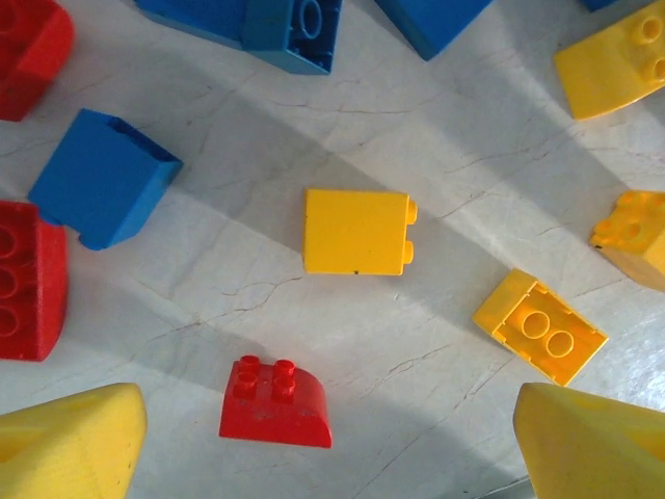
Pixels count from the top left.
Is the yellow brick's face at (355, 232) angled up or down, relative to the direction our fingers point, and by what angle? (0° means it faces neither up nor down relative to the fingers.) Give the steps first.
Normal (right, down, forward): x=0.07, y=0.19, z=-0.98
Fingers: x=-0.02, y=-0.44, z=0.90
Result: Up by 15 degrees
